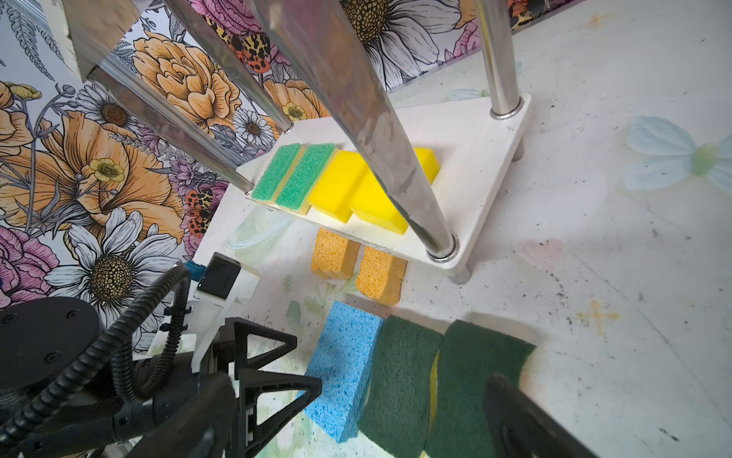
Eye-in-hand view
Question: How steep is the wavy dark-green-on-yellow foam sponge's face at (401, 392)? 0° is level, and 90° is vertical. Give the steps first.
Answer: Normal (right, down, forward): [-0.48, -0.49, -0.72]
Up: [-0.52, -0.49, -0.70]
Result: 3 degrees

